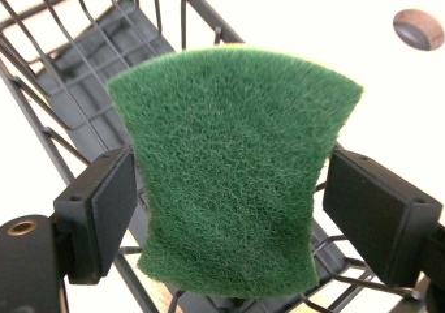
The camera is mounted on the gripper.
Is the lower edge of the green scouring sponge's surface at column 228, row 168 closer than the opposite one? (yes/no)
No.
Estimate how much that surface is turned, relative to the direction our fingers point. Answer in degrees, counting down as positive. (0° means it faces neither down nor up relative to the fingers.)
7
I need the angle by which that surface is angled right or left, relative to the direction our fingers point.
Left by 5 deg.
